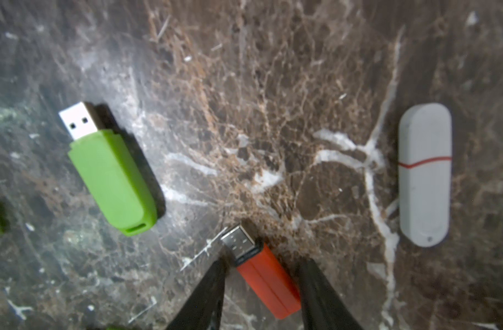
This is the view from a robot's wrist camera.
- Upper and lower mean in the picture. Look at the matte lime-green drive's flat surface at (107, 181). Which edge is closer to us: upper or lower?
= Upper.
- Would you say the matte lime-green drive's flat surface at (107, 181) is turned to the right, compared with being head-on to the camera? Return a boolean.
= False
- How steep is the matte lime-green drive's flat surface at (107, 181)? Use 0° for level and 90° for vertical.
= 1 degree.
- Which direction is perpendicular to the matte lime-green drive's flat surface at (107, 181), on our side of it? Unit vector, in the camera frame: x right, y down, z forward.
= [-0.07, 0.24, -0.97]
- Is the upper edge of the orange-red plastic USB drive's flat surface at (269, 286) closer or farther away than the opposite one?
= Closer.
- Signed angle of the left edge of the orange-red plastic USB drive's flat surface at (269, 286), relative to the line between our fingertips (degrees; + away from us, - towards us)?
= 1
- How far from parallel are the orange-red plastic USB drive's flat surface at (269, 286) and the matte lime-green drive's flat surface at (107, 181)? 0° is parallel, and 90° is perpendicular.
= 1 degree.
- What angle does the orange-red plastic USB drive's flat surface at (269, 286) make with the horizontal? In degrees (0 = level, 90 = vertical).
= 1 degree.
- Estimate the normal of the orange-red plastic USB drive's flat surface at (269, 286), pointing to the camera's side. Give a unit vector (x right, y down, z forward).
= [-0.08, 0.26, -0.96]
